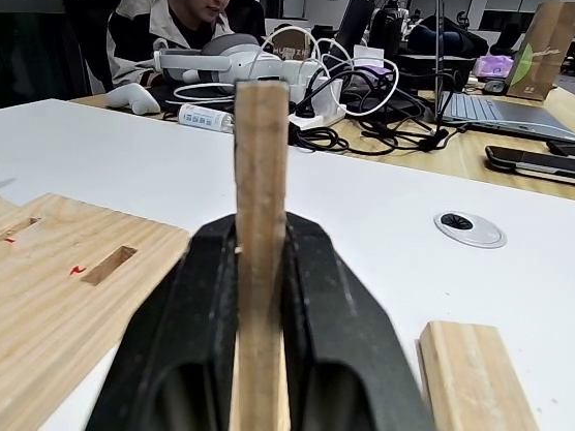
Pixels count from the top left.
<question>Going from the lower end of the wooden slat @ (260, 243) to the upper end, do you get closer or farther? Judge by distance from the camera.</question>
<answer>Closer.</answer>
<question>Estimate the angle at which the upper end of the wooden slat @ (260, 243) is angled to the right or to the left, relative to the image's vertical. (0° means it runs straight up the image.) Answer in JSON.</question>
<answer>{"direction": "none", "degrees": 0}</answer>
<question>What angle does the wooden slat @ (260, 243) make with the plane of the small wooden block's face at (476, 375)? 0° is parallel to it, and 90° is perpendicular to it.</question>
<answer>72°.</answer>
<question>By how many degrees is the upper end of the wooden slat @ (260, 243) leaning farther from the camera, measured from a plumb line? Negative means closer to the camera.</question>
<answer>16</answer>
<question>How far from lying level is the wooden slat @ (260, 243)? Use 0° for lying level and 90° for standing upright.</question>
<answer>73°.</answer>
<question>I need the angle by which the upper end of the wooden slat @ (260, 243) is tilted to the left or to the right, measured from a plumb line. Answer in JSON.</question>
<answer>{"direction": "left", "degrees": 4}</answer>
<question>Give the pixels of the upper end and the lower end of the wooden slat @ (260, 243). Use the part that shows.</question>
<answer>(259, 82) and (261, 430)</answer>
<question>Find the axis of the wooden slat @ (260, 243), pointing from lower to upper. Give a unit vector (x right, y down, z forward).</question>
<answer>x=0.02, y=-0.96, z=-0.27</answer>
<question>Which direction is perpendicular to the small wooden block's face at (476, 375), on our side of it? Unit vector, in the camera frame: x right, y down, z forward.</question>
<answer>x=0.07, y=-0.83, z=-0.55</answer>
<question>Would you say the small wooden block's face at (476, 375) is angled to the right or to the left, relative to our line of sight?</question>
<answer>Right.</answer>
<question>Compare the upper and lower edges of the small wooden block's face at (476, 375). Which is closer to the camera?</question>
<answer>The lower edge.</answer>
